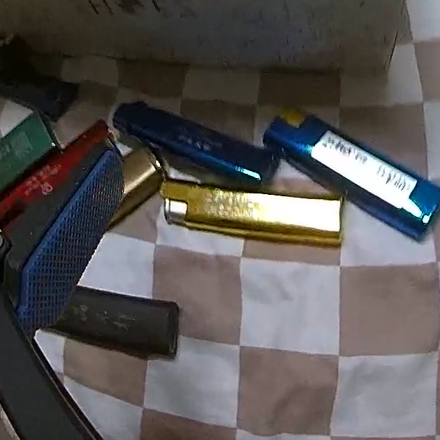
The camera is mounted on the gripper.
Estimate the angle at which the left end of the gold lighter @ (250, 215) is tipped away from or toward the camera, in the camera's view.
13 deg away from the camera

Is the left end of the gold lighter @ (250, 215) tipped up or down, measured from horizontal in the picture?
Up

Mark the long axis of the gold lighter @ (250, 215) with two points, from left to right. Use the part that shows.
(159, 199) and (342, 225)

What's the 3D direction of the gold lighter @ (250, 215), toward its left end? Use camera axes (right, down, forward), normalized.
[-0.95, -0.15, 0.27]

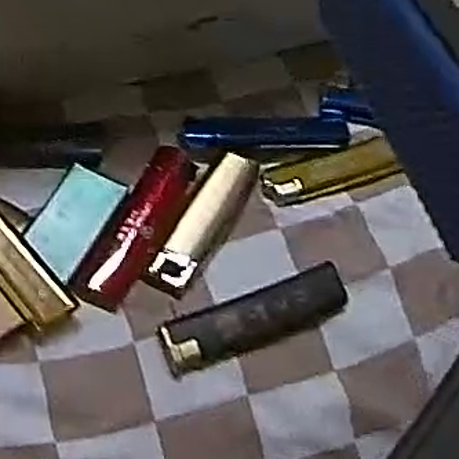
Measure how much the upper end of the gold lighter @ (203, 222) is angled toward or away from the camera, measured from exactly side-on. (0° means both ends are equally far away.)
23 deg away from the camera

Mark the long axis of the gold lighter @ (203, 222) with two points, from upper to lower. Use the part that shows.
(242, 154) and (161, 289)

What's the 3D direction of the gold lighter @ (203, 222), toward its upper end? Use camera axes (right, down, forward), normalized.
[0.42, -0.82, 0.39]

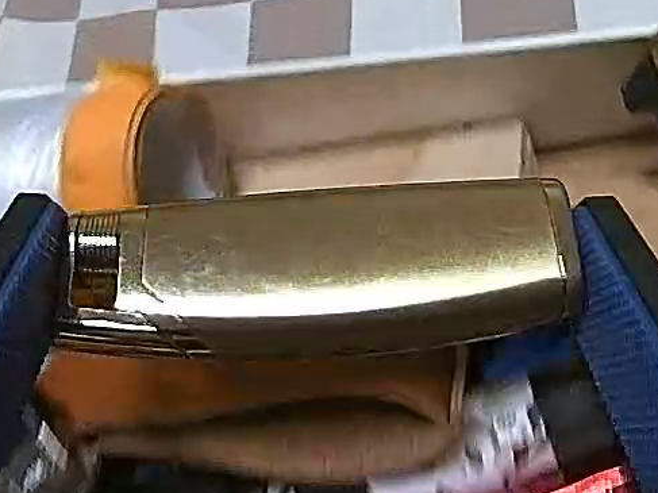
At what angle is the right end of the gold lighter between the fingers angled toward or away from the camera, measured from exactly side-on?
0 deg

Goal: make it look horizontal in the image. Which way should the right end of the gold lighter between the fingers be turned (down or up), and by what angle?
Turn it 4 deg down

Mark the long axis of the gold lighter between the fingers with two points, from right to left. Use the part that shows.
(577, 248) and (55, 287)

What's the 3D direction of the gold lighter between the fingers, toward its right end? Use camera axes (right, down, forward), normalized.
[1.00, -0.08, 0.01]

